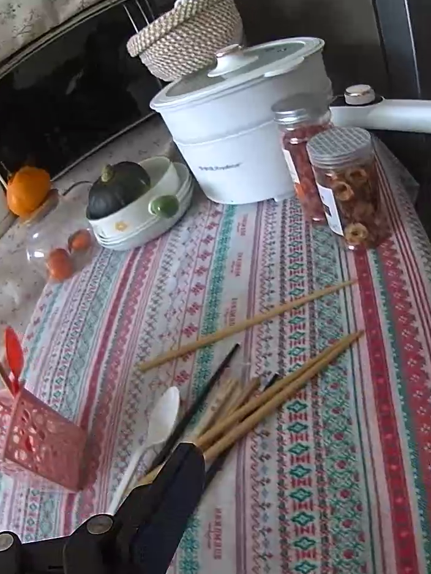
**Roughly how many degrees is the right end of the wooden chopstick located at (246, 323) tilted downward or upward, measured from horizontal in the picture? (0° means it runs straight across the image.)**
up by 23 deg

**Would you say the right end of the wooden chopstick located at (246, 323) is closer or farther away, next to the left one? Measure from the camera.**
closer

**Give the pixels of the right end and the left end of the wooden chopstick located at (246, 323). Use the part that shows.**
(356, 280) and (138, 370)

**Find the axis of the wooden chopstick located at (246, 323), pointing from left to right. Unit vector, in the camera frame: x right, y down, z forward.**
(0.90, -0.38, -0.20)

